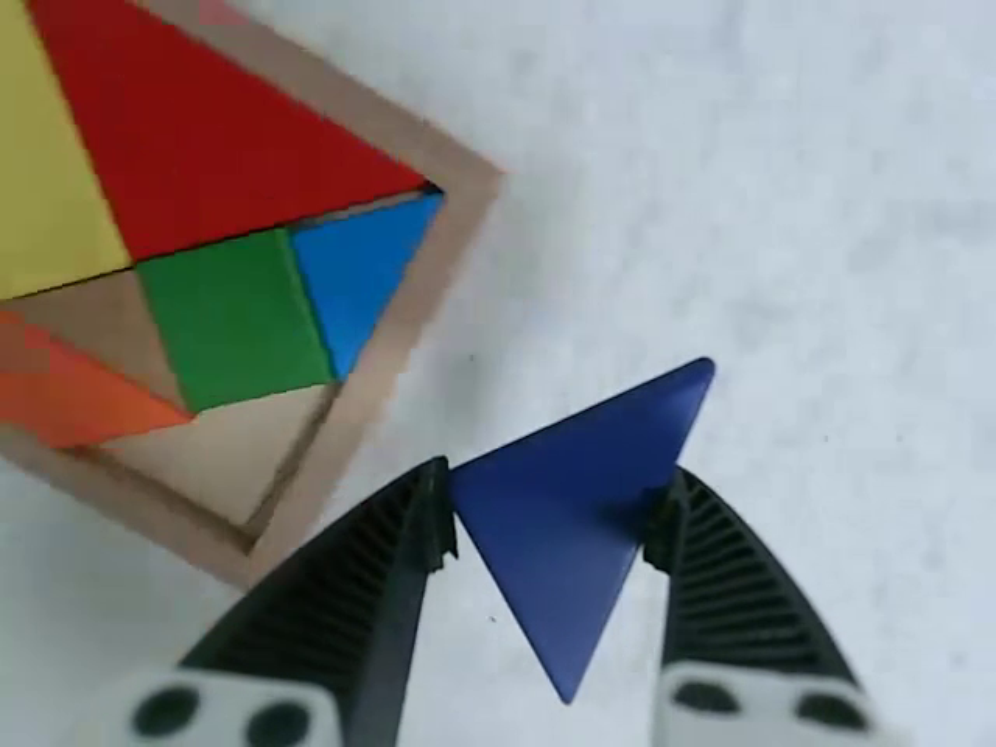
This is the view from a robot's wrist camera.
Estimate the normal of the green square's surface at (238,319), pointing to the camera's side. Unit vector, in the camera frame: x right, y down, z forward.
[-0.08, 0.29, -0.95]

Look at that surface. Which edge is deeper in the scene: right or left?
left

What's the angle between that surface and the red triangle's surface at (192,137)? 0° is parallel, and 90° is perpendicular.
1°

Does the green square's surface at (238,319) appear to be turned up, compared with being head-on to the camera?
no

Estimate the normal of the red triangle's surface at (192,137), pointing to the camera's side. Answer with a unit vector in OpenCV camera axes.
[-0.06, 0.28, -0.96]

